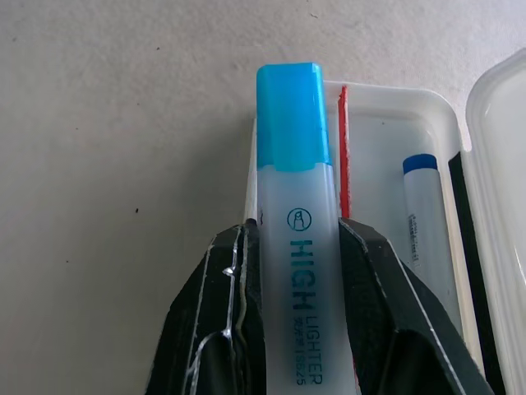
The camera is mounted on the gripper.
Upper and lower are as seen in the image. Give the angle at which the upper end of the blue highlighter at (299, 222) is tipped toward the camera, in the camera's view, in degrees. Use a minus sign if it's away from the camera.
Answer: -15
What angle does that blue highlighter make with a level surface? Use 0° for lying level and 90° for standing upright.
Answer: 5°
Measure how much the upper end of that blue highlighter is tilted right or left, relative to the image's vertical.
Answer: left by 3°
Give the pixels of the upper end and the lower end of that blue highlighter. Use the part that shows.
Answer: (289, 62) and (309, 394)
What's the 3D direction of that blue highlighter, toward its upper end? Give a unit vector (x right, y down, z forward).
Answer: [-0.03, -0.96, 0.28]
